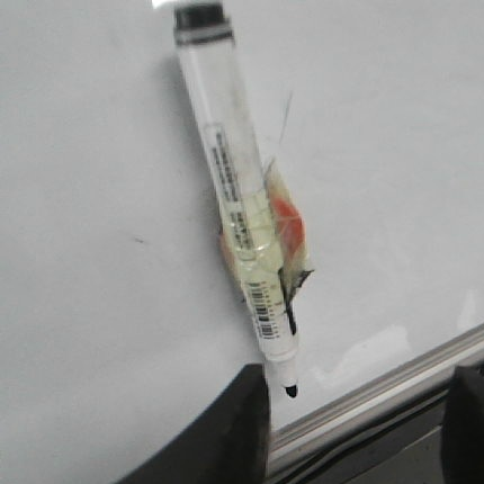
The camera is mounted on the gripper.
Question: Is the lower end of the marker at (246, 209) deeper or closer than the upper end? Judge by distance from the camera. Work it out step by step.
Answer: Ends: lower (291, 397); upper (195, 4)
Axis, upper to lower (right, down, forward): (0.22, 0.89, 0.41)
Result: Deeper.

